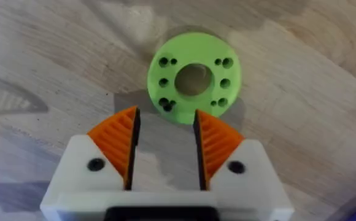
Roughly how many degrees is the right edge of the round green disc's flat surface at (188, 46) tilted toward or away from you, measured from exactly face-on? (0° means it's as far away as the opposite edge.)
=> 6 deg away from me
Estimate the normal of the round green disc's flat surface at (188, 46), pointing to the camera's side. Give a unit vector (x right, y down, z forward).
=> x=0.06, y=0.38, z=-0.92
